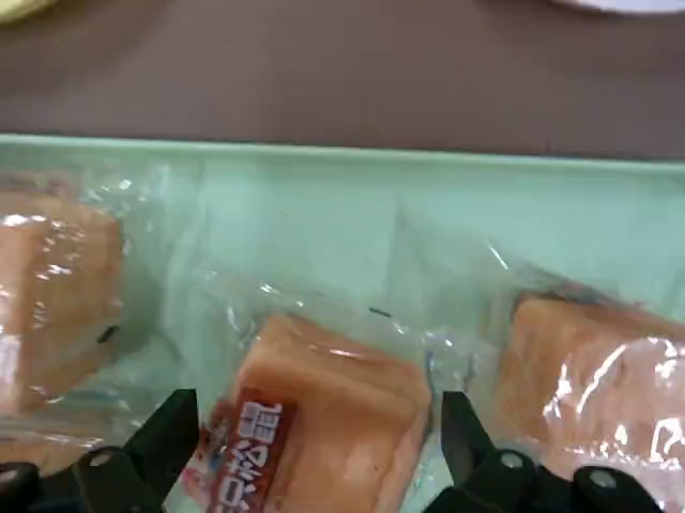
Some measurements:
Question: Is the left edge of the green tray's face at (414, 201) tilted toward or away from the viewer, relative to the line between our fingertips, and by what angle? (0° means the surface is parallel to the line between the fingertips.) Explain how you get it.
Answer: Normal (right, down, forward): [0.01, 0.14, -0.99]
Line between the fingertips: [1.00, 0.00, -0.02]
Result: 2° toward

